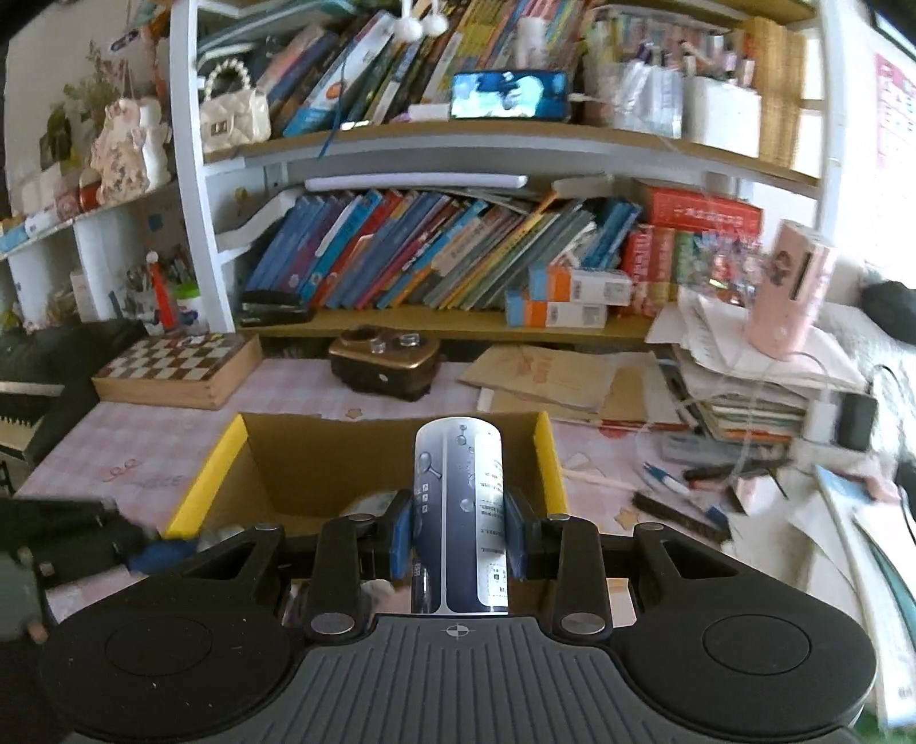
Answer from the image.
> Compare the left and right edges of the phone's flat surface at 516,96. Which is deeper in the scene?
Left.
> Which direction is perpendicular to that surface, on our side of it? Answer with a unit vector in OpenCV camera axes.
[-0.33, 0.35, -0.88]
